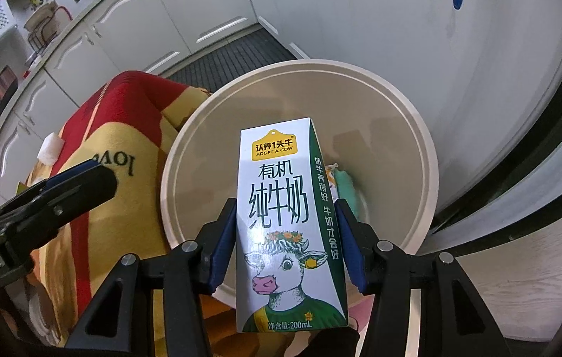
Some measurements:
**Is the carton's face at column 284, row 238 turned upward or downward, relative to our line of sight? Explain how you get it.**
Normal (right, down, forward): (-0.21, -0.50, -0.84)
Result: upward

